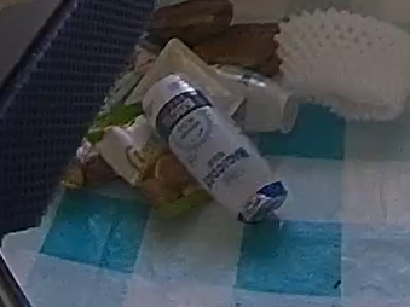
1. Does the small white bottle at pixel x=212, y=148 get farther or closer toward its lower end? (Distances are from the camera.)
closer
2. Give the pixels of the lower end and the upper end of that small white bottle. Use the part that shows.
x=272, y=214 and x=156, y=79
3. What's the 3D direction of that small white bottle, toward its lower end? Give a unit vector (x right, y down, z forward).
(0.60, 0.75, -0.26)
